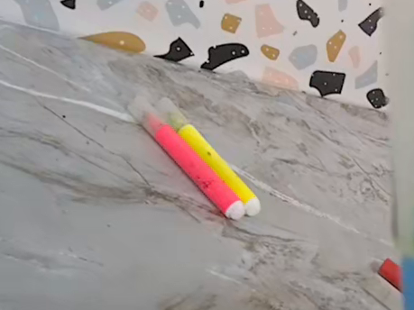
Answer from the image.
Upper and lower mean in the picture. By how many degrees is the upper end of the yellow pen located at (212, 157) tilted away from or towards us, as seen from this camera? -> Away by 40 degrees
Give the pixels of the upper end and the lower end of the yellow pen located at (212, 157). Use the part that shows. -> (158, 100) and (261, 209)
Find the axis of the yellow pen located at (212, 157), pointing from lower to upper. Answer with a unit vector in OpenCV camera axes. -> (-0.52, -0.57, 0.64)
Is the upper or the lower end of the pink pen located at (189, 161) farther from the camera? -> Upper
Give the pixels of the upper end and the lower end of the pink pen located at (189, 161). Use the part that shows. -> (131, 100) and (242, 216)
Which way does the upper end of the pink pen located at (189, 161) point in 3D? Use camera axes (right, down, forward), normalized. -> (-0.53, -0.56, 0.63)
